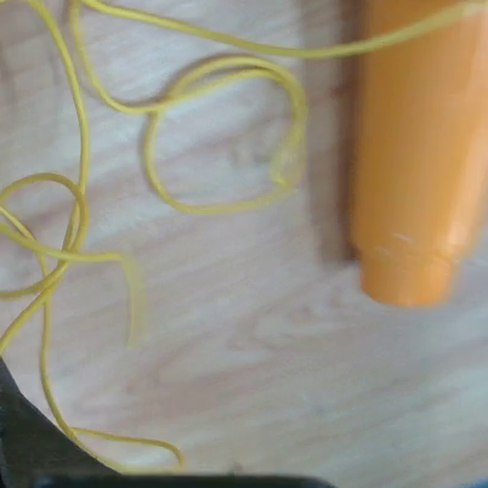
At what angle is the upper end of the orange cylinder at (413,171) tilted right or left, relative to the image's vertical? 3° right
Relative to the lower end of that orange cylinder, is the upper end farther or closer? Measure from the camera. closer
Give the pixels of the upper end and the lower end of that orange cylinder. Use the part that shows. (420,24) and (407,305)
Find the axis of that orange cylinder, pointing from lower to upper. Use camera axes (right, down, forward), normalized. [-0.15, -0.77, -0.62]
